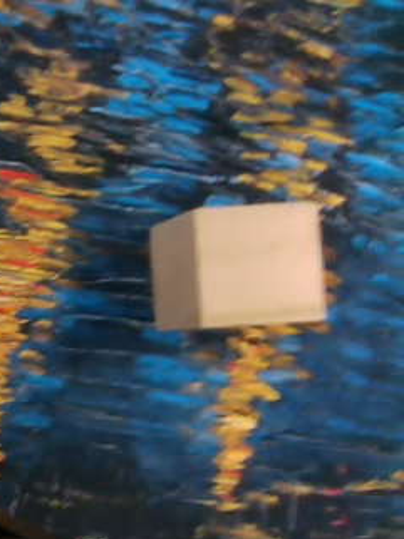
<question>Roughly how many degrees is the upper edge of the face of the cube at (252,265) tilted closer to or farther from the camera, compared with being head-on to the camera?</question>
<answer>Farther by 7°.</answer>
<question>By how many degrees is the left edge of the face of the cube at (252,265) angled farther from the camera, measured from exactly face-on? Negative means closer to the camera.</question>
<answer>-27</answer>
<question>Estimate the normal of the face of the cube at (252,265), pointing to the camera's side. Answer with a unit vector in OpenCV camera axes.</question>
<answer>(0.40, -0.10, -0.91)</answer>
